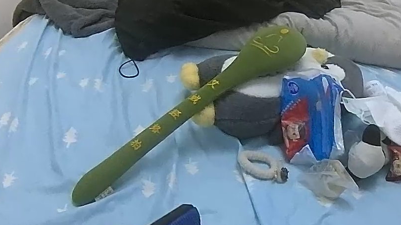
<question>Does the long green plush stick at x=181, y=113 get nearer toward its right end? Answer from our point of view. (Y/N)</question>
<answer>N</answer>
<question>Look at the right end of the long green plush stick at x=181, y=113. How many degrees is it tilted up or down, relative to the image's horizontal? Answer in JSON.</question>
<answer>{"direction": "up", "degrees": 37}</answer>
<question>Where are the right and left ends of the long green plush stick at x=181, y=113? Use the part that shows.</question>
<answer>x=298, y=30 and x=72, y=203</answer>
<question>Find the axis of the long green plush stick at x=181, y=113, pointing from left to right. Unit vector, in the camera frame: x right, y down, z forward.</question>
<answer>x=0.77, y=-0.58, z=0.25</answer>
